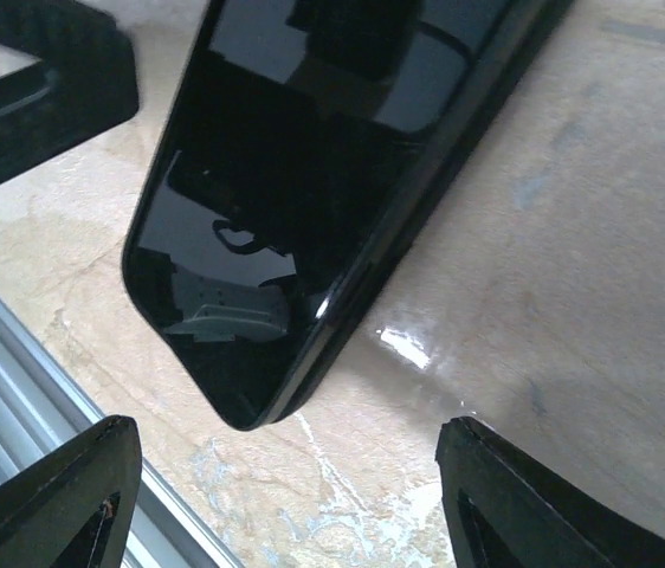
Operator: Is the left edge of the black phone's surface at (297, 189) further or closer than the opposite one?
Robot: Further.
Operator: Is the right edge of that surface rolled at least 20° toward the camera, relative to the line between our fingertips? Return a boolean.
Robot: True
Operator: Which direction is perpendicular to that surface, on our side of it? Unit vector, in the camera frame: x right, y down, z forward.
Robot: (-0.48, 0.14, -0.87)
